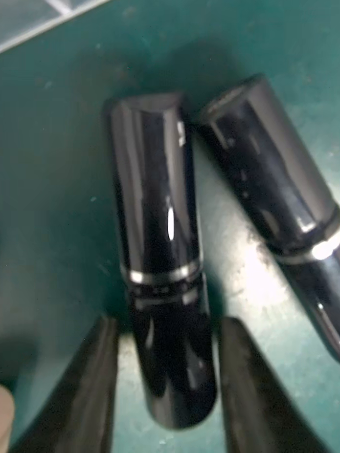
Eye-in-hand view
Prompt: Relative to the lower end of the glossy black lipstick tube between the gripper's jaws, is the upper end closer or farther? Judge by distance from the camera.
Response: closer

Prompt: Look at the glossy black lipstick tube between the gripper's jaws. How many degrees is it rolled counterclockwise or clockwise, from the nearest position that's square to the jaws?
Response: counterclockwise by 7°

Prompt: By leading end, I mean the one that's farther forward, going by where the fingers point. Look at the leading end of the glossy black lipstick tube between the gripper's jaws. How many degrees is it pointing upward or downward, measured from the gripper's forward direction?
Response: upward by 73°

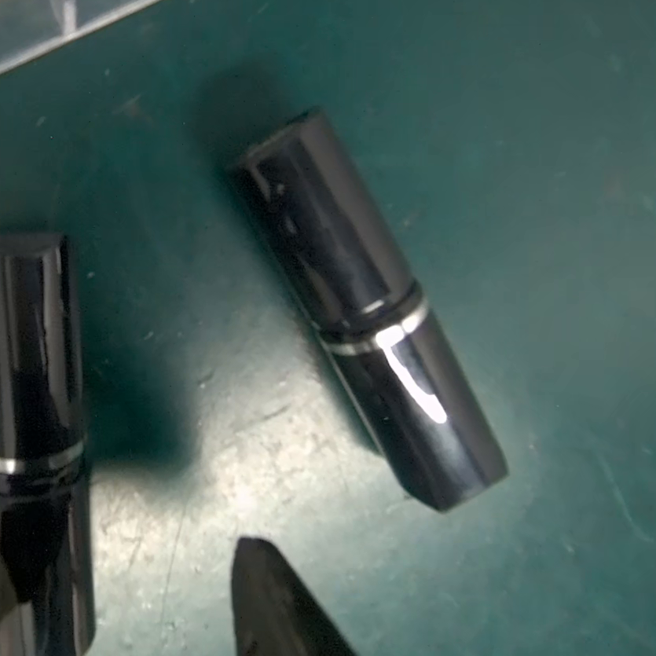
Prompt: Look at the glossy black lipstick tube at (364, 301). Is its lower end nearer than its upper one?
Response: nope

